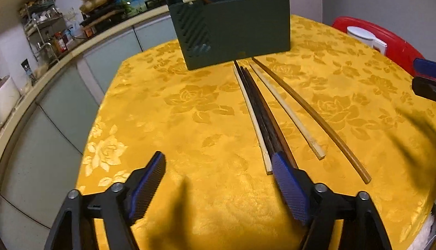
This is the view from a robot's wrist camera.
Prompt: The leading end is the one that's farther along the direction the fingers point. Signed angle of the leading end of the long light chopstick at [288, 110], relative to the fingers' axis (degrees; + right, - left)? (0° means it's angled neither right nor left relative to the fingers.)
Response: -12

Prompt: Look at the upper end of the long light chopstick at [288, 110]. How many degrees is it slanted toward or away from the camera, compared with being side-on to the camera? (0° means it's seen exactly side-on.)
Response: away from the camera by 43 degrees

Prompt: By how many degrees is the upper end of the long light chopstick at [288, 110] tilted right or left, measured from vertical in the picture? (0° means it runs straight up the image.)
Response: left by 38 degrees

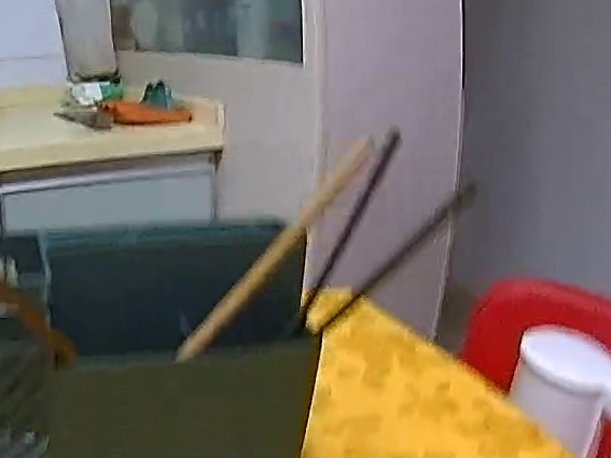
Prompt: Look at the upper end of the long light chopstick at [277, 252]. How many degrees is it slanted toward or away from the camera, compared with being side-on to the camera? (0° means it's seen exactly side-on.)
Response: toward the camera by 11 degrees

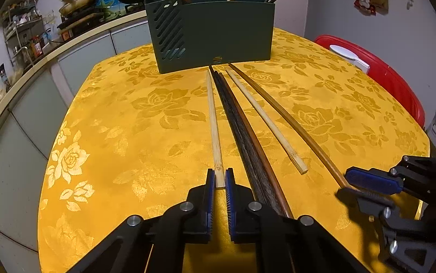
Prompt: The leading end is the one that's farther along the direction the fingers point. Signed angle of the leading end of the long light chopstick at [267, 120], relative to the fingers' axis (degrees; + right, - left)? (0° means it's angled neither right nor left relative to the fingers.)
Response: -19

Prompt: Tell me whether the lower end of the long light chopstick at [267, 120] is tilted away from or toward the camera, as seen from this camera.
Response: toward the camera

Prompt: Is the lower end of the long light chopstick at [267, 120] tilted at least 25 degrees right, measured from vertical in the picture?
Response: yep

